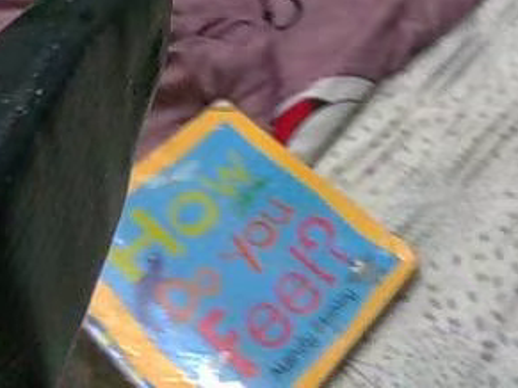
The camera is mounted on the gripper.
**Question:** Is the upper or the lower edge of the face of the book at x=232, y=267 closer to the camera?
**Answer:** Lower.

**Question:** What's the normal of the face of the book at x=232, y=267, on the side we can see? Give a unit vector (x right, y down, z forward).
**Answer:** [0.01, -0.54, -0.84]

